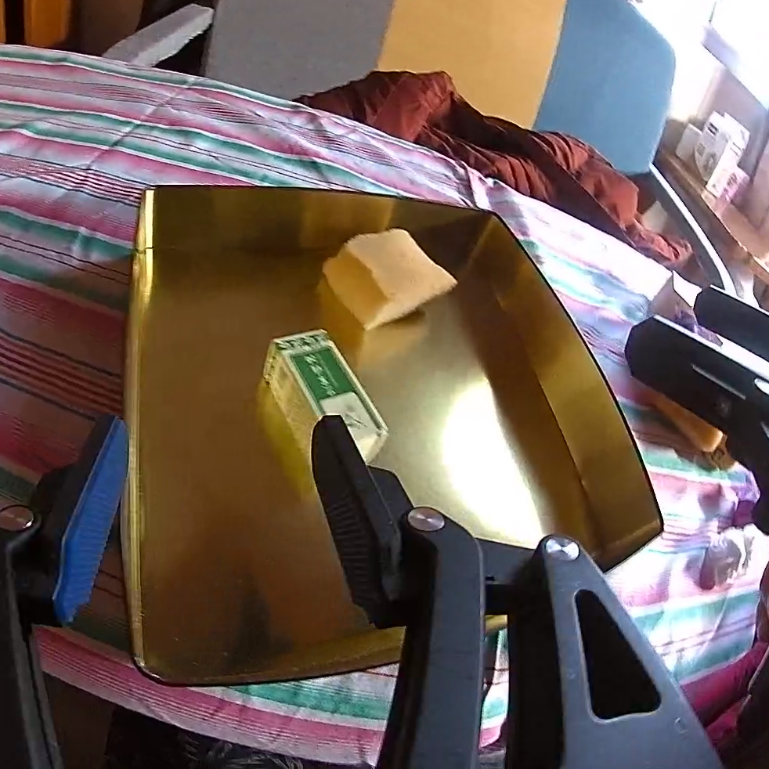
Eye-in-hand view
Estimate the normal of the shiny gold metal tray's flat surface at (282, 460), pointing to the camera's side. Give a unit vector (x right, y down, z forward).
x=0.36, y=-0.55, z=-0.75
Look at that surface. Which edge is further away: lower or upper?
Upper.
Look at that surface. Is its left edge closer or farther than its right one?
Closer.
